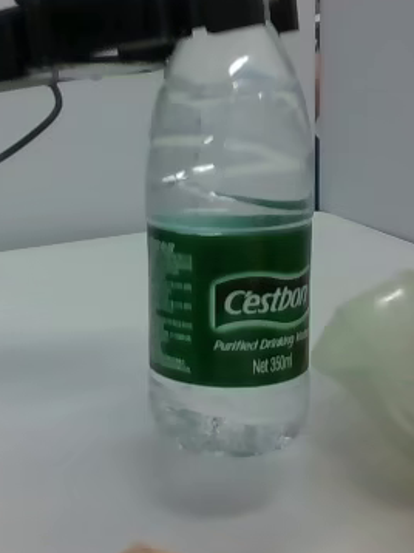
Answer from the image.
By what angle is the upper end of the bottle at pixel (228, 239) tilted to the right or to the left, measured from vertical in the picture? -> 1° to the right.
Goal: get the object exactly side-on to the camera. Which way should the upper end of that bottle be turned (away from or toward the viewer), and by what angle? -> Turn it 11° away from the viewer.
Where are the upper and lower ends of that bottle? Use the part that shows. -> (232, 22) and (225, 453)
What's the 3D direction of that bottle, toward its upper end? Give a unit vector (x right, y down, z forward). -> [0.01, -0.97, -0.23]
